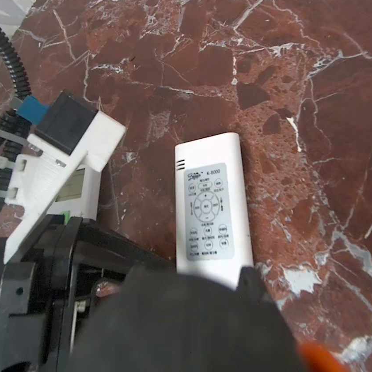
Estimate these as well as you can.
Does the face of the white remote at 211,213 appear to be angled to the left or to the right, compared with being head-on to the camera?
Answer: left
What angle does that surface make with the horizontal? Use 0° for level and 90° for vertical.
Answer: 1 degree
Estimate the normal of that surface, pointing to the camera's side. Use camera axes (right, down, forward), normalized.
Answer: (-0.46, -0.20, -0.87)
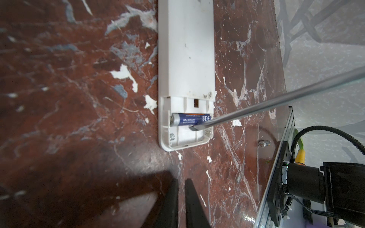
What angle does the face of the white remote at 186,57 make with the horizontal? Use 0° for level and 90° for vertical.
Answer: 6 degrees
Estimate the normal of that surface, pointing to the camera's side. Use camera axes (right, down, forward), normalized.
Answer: (0.60, -0.07, -0.80)
